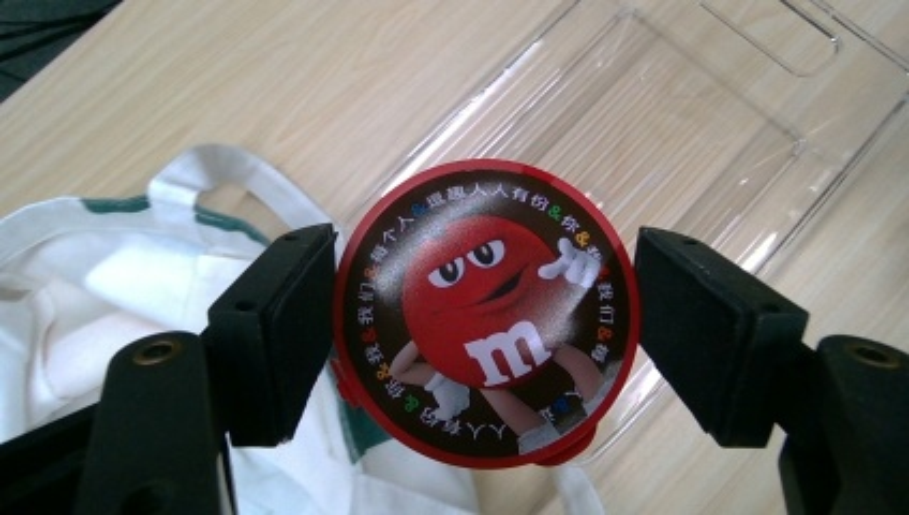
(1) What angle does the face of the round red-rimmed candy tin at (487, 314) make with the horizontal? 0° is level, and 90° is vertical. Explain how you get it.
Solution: Normal (right, down, forward): x=-0.01, y=-0.06, z=-1.00
Up: x=-0.03, y=-0.18, z=-0.98
Result: 7°.
